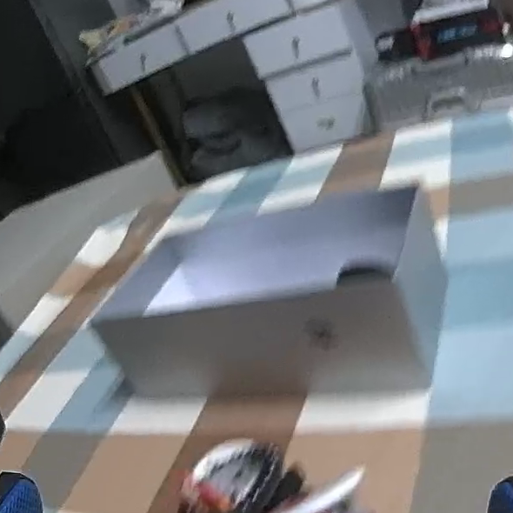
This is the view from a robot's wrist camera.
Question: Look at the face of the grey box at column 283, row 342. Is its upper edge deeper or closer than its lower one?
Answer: Closer

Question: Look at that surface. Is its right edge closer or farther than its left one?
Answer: Closer

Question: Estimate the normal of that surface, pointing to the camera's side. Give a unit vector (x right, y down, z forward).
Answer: x=-0.36, y=0.53, z=-0.77

